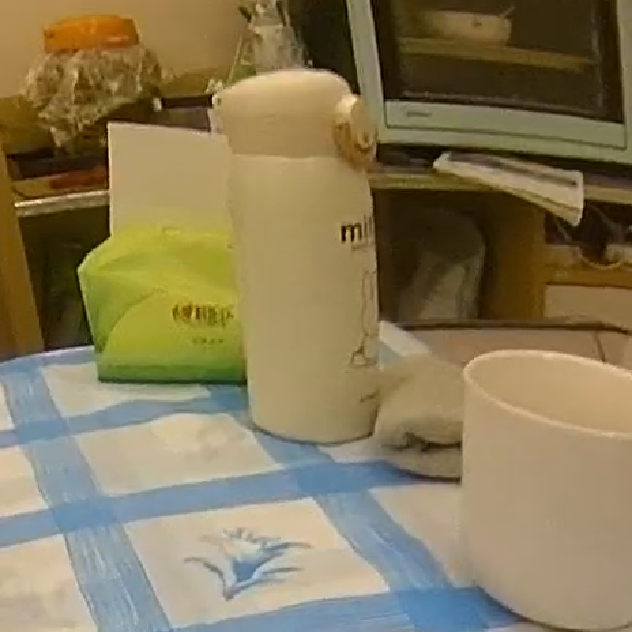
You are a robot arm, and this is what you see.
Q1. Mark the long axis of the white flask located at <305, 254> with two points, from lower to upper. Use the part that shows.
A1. <320, 443> and <280, 70>

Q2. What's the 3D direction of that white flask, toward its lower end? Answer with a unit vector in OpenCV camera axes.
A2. [0.03, 0.96, 0.27]

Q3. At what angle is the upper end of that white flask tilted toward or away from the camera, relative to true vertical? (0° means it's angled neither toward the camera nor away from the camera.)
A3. 0 deg

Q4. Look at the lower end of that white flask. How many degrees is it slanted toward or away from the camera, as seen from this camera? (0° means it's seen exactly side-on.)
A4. away from the camera by 12 deg

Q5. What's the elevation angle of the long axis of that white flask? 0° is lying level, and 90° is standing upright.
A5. 89 deg

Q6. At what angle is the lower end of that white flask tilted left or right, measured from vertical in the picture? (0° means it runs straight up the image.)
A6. right by 6 deg

